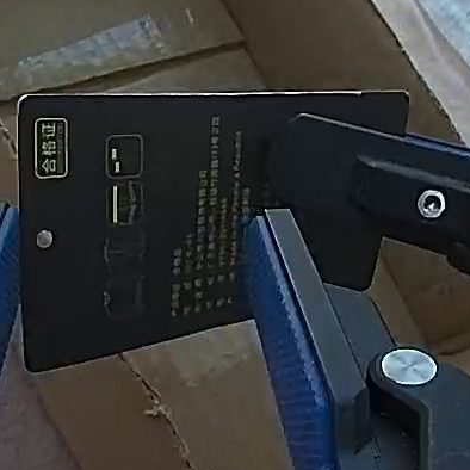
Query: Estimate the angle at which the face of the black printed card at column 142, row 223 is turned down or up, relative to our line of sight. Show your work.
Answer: Normal (right, down, forward): x=0.55, y=0.28, z=-0.79
Result: down by 18°
